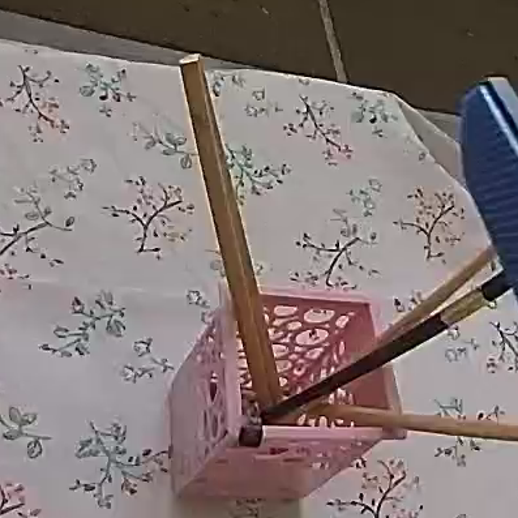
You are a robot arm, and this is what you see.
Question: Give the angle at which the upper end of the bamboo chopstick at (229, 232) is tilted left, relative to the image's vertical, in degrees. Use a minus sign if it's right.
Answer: 13

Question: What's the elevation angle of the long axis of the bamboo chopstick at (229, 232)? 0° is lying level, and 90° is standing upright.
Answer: 48 degrees

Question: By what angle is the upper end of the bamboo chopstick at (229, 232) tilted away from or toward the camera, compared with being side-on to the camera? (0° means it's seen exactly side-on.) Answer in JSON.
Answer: {"direction": "toward", "degrees": 24}

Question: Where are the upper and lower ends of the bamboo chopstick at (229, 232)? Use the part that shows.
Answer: (189, 55) and (271, 406)

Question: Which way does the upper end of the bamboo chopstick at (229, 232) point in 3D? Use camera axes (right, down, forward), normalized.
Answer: (-0.20, -0.88, -0.42)

